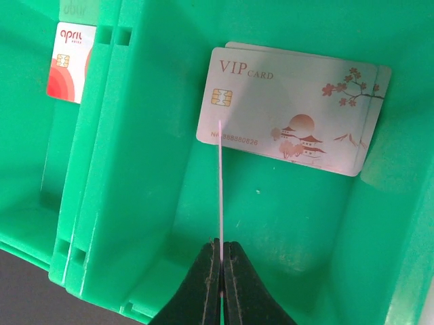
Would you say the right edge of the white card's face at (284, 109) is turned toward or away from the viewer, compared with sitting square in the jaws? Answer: Toward
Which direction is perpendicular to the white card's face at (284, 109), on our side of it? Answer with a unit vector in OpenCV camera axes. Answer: (-0.27, 0.11, -0.96)
